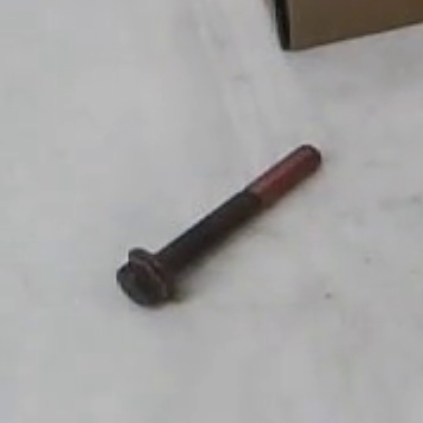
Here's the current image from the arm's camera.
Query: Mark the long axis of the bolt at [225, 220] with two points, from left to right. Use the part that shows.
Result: [127, 295] and [317, 150]
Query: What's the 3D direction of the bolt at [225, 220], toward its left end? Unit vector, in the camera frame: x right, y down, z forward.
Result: [-0.74, 0.60, -0.30]
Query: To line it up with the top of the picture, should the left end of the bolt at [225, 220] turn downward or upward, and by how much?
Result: turn it 37° up
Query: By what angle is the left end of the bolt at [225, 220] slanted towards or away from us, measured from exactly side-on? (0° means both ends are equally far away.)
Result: 18° towards
